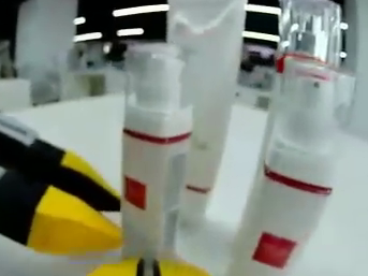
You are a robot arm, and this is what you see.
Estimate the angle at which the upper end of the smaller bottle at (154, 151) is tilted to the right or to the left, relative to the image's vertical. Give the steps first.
Ends: upper (157, 43); lower (151, 258)
Result: 2° right
